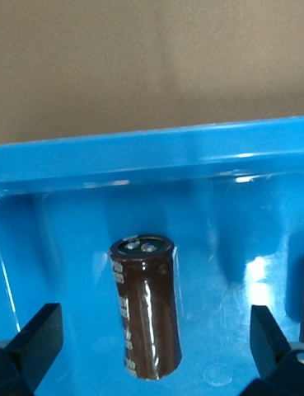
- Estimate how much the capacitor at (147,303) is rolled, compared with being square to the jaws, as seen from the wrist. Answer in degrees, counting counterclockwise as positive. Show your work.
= Ends: lower (153,379); upper (141,235)
Axis, upper to lower (right, down, forward): x=0.07, y=0.98, z=0.21
Fingers: x=0.08, y=-0.08, z=0.99
Result: 2
